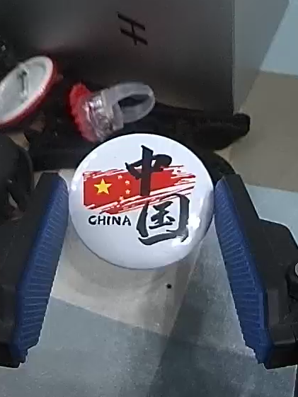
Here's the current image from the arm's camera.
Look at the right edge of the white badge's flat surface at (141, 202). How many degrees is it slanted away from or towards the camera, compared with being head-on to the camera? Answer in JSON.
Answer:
{"direction": "none", "degrees": 0}
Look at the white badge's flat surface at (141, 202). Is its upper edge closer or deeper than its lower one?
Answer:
deeper
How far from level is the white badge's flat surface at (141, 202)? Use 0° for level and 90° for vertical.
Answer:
13 degrees
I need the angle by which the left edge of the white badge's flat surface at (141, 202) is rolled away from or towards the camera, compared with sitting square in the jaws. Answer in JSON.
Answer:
{"direction": "none", "degrees": 0}
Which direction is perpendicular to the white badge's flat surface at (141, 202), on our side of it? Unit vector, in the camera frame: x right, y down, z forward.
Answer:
[0.01, -0.35, -0.94]
